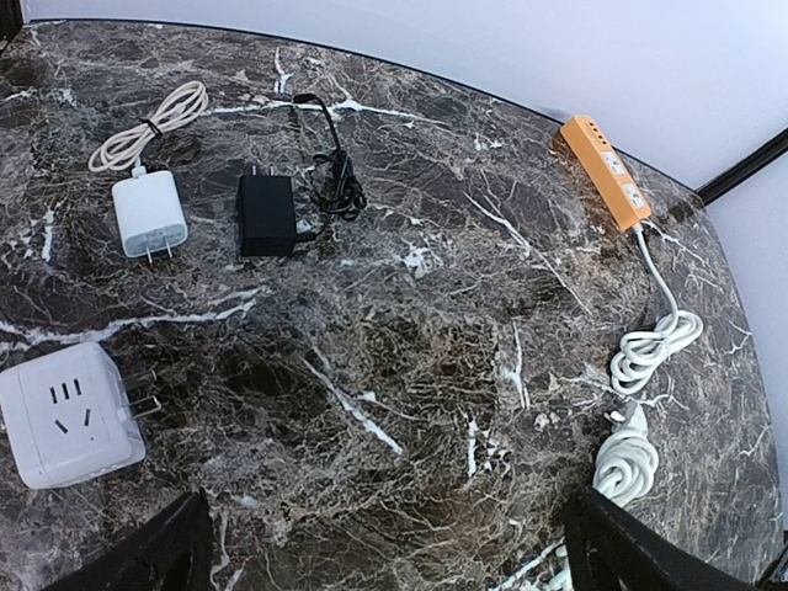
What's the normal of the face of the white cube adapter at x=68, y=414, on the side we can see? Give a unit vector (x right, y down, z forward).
(0.43, -0.37, -0.83)
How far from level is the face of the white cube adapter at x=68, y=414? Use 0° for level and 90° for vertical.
2°
